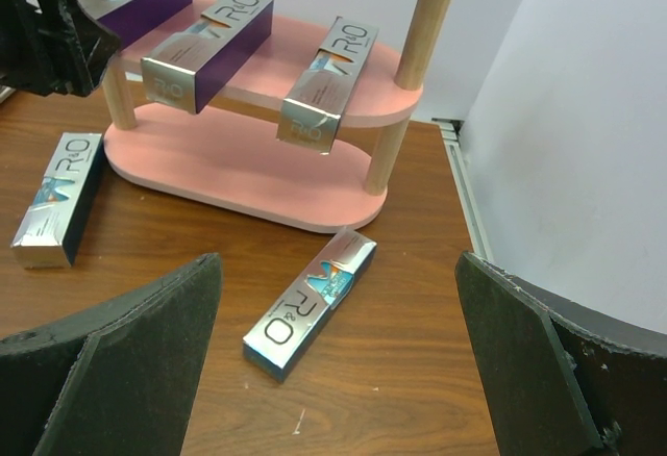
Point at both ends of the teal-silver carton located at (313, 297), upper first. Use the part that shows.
(364, 232) and (258, 367)
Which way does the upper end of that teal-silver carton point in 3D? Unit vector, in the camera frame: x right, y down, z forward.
x=0.53, y=-0.60, z=0.60
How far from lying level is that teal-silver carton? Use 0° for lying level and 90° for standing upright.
1°.
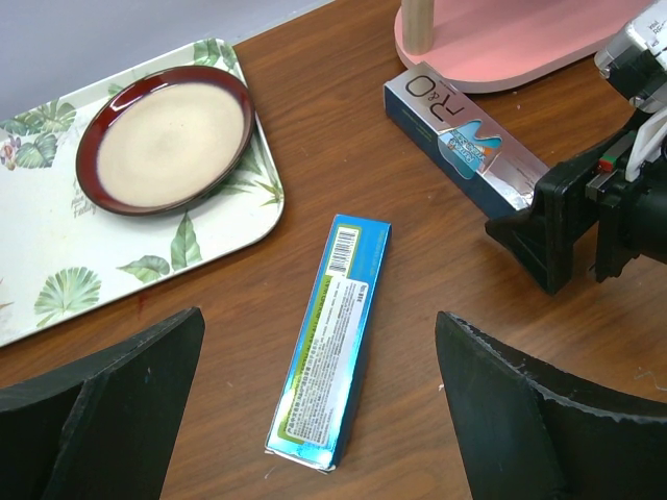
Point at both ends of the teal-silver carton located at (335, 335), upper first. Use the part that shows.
(362, 217) and (304, 467)
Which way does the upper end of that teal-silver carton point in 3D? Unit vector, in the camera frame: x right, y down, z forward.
x=0.22, y=-0.90, z=0.37
